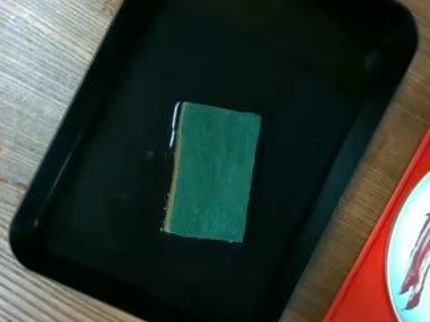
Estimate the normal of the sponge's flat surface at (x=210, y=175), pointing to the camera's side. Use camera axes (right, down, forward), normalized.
[0.11, 0.00, -0.99]
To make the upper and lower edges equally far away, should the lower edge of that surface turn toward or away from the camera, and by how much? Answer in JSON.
{"turn": "toward", "degrees": 2}
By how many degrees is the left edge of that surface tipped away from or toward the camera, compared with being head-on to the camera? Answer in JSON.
{"direction": "toward", "degrees": 6}
